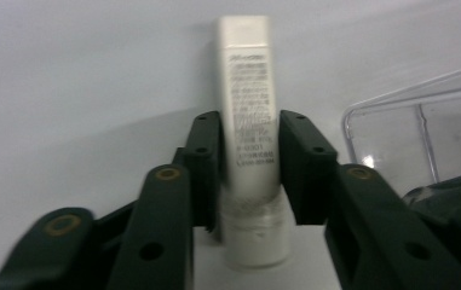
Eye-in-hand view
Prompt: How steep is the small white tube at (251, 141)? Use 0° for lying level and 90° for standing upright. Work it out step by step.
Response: Ends: upper (245, 14); lower (256, 268)
Axis, lower to upper (right, down, forward): (-0.05, -1.00, -0.03)
Up: (0.20, 0.01, -0.98)
Result: 0°

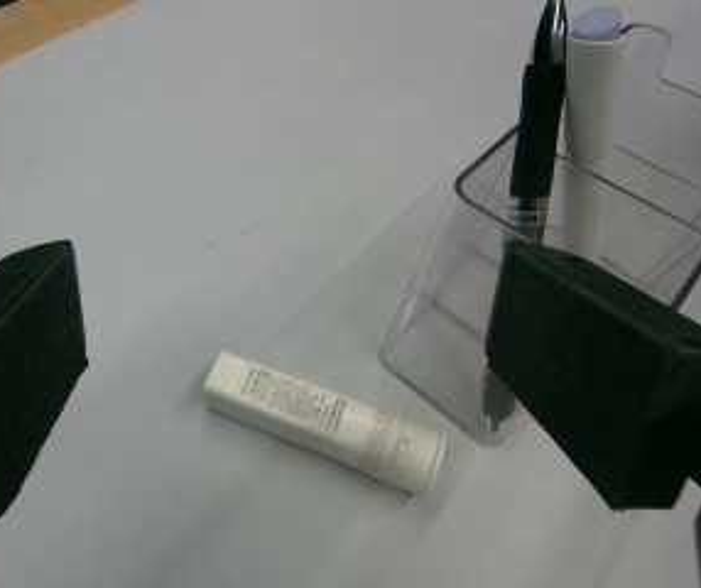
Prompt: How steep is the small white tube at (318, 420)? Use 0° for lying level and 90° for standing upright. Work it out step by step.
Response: Ends: left (209, 374); right (437, 469)
Axis, right to left (right, down, forward): (-0.94, -0.34, 0.08)
Up: (0.17, -0.56, -0.81)
Result: 2°

